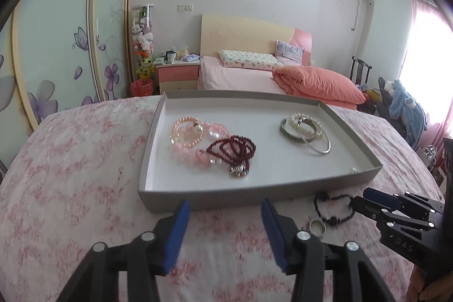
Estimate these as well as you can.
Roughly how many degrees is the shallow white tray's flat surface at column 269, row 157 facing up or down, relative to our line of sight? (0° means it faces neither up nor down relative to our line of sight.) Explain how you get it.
Normal (right, down, forward): (0.10, -0.74, -0.67)
Result: up by 47 degrees
